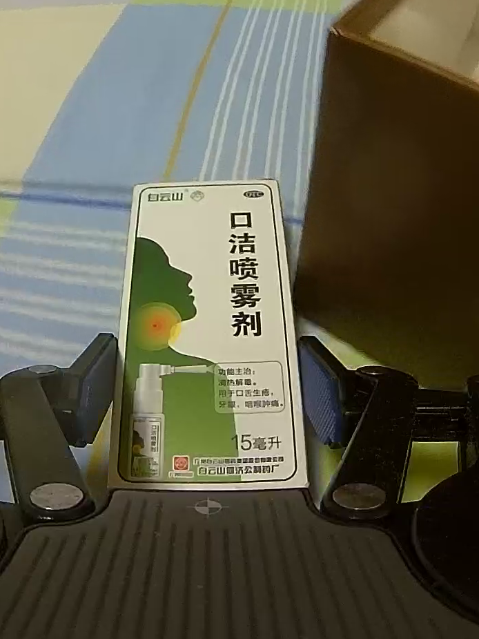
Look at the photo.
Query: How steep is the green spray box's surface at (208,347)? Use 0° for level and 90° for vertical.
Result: 4 deg.
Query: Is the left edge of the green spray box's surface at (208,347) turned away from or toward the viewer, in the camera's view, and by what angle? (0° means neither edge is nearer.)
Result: Away from the viewer by 6 deg.
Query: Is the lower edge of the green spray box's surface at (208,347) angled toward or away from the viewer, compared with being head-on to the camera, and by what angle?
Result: Toward the viewer by 23 deg.
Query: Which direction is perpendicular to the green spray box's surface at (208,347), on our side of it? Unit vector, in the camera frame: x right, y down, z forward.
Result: (-0.05, -0.43, -0.90)
